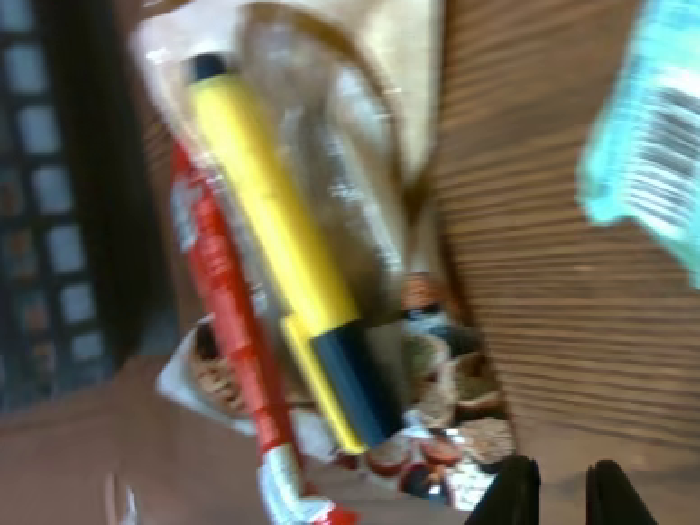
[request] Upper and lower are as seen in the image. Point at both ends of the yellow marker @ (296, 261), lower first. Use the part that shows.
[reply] (376, 444) and (207, 55)
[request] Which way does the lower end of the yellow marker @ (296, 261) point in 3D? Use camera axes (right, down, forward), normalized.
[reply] (0.37, 0.91, -0.18)
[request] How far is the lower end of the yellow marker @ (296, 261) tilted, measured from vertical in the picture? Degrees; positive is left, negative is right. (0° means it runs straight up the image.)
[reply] -23
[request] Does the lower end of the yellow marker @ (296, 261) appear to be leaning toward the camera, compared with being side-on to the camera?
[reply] Yes
